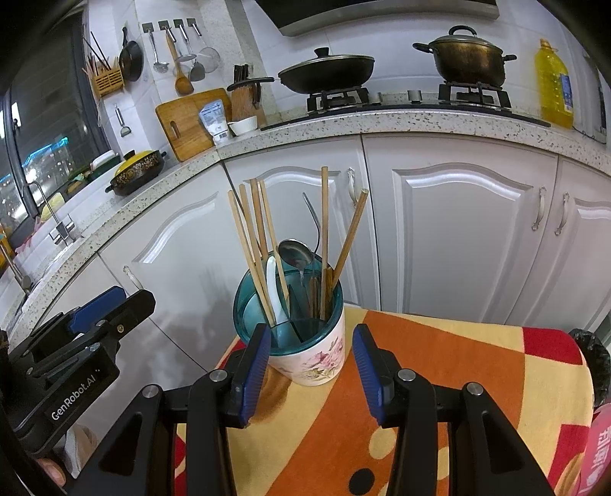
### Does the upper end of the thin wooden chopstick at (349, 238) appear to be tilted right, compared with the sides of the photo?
yep

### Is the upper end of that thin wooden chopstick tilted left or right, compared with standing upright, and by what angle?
right by 23 deg

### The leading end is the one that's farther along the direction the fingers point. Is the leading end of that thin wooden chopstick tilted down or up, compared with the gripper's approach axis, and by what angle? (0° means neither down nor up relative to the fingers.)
down by 54 deg

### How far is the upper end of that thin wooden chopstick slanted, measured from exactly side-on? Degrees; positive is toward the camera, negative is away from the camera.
42

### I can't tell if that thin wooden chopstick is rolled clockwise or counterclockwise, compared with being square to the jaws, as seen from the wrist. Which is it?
clockwise

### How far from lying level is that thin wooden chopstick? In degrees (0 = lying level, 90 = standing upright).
65 deg

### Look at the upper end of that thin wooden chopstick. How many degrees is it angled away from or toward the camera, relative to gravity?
toward by 11 deg

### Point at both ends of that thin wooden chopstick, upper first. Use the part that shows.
(366, 189) and (331, 287)

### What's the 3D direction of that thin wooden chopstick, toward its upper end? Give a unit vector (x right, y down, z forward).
x=0.12, y=-0.70, z=-0.71

